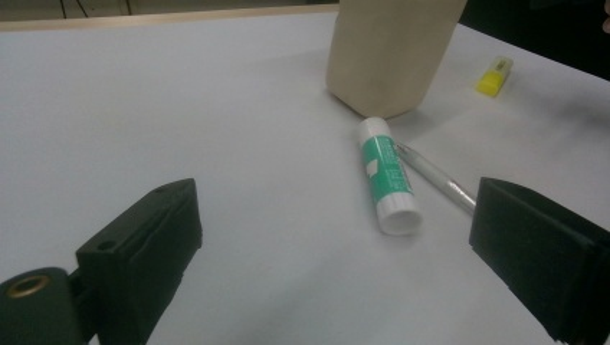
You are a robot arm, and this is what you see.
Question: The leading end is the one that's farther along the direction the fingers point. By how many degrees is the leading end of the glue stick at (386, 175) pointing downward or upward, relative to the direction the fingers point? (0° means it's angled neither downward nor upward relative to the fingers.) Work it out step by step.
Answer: Ends: upper (370, 118); lower (403, 235)
Axis, lower to upper (right, down, forward): (-0.02, -0.70, 0.71)
Fingers: (0.00, -0.30, 0.95)
Result: Up by 27 deg

